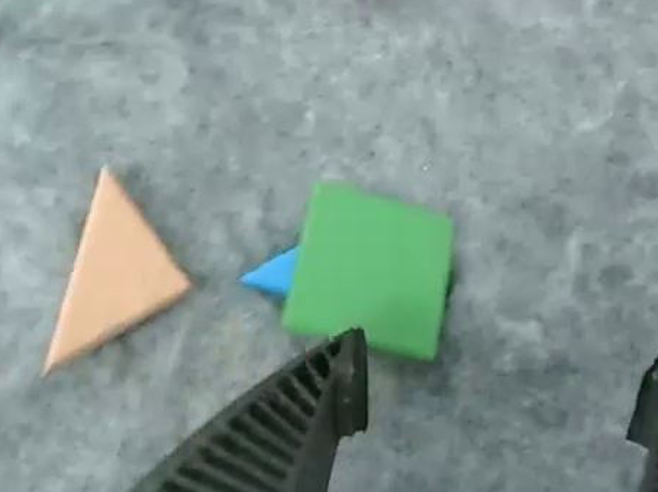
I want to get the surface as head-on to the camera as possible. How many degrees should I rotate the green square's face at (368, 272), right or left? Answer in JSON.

{"turn": "left", "degrees": 10}

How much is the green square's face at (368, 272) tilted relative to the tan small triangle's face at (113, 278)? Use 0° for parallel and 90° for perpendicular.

6°.

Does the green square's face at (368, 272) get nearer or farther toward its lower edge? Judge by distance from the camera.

Nearer.

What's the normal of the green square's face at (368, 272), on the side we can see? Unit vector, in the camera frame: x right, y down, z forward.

[0.12, -0.19, -0.98]

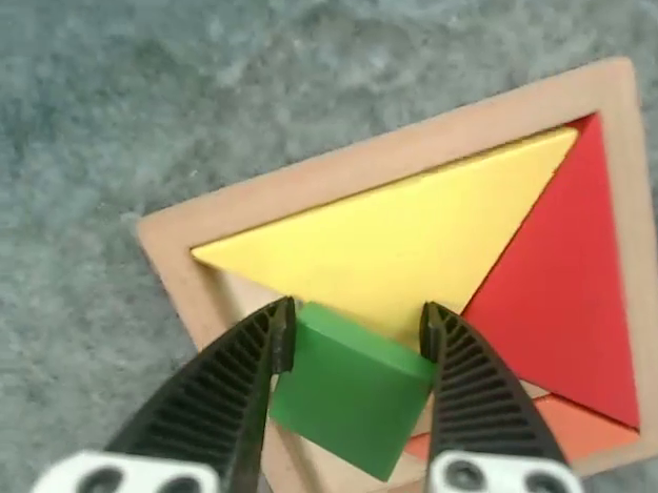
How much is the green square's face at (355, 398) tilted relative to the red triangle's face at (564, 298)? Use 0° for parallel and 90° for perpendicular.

16°.

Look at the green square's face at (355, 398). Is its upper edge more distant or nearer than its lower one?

Nearer.

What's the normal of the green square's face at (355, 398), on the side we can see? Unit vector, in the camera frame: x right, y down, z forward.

[-0.27, 0.33, -0.90]

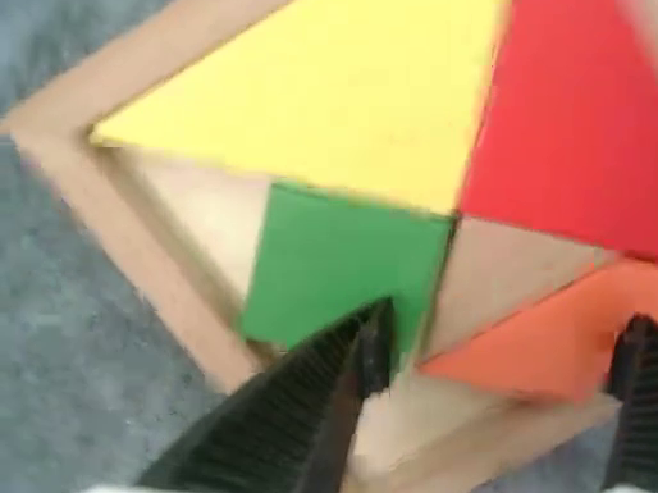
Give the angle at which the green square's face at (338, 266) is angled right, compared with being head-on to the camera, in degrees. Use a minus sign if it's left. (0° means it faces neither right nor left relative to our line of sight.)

-4

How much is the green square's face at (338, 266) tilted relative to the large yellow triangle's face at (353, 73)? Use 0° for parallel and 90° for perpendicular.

1°.

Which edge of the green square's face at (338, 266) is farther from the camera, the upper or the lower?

The lower edge.

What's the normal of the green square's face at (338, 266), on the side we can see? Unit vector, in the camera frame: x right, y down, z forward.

[-0.09, 0.34, -0.94]

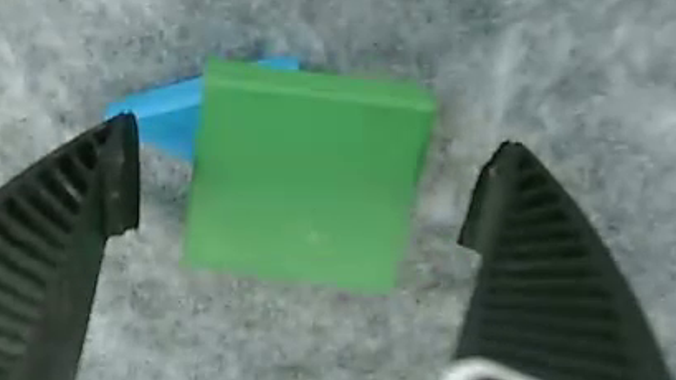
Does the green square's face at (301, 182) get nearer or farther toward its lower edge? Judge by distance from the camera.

Farther.

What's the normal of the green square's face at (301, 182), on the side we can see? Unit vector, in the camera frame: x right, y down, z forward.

[0.12, 0.47, -0.88]

